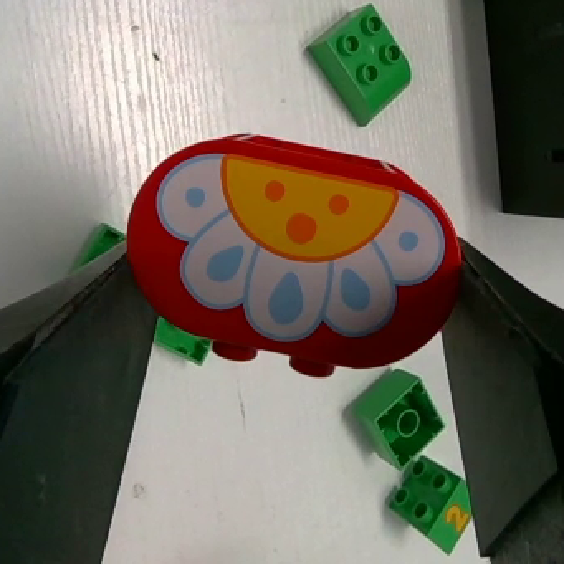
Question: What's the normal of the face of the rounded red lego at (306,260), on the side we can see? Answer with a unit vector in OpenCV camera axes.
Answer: (-0.08, 0.29, -0.95)

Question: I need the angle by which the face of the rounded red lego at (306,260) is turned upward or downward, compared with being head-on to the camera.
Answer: 15 deg down

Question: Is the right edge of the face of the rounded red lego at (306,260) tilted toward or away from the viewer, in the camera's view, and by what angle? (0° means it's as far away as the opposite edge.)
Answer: 3 deg toward

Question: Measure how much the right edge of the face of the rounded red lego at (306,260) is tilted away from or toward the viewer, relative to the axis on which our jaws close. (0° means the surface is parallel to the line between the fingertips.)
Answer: 1 deg toward

